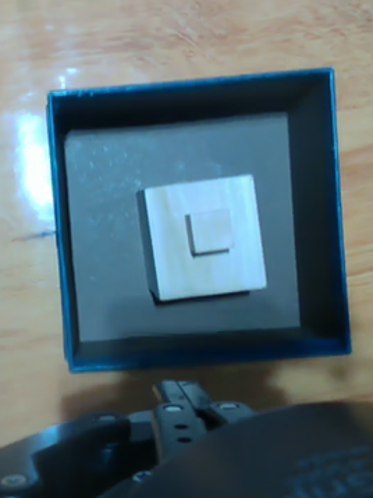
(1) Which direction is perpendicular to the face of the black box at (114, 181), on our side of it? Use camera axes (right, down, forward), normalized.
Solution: [0.15, 0.04, -0.99]
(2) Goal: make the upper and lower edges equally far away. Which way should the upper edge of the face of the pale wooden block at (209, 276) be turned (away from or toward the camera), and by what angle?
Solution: turn it 5° away from the camera
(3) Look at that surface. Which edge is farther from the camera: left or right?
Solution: the right edge
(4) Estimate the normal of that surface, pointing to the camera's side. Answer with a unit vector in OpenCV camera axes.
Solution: [0.13, 0.04, -0.99]
